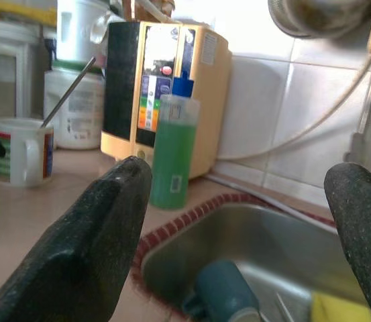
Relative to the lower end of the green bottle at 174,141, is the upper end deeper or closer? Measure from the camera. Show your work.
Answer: Ends: upper 183,73; lower 166,208
Axis, lower to upper (right, down, forward): (0.13, -0.97, -0.20)
Result: closer
